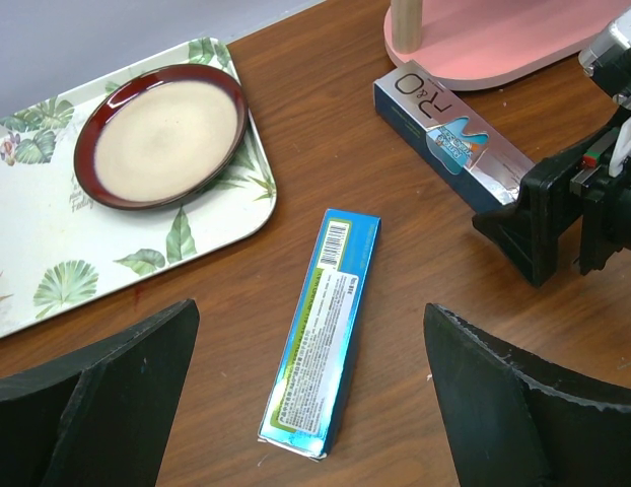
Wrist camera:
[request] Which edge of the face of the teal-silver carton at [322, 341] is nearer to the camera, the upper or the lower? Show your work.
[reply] Normal (right, down, forward): (-0.19, -0.41, -0.89)
Result: lower
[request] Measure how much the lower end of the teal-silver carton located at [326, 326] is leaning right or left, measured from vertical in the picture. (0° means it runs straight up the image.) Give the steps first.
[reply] Ends: lower [296, 454]; upper [352, 211]
Result: 13° left
